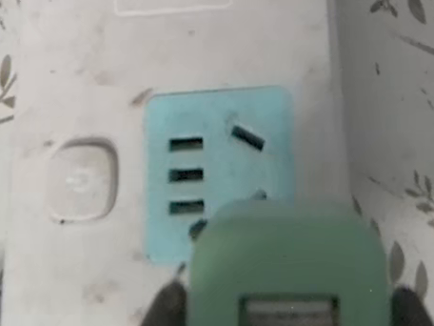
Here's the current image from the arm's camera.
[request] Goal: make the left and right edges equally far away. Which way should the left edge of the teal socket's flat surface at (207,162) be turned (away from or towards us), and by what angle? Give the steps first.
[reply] Normal (right, down, forward): x=-0.18, y=-0.04, z=-0.98
Result: Turn it towards us by 11 degrees.
